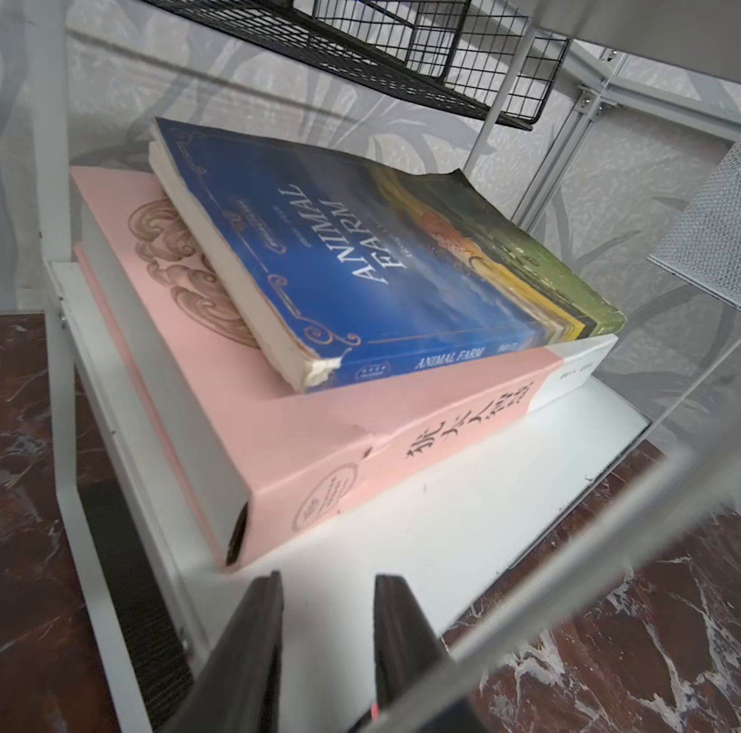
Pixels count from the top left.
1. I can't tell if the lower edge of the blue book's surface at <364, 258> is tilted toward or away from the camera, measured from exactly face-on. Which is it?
Toward the camera.
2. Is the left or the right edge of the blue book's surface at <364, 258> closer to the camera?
The left edge.
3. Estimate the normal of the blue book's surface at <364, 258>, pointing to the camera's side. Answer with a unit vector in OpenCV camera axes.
[0.41, -0.69, -0.60]
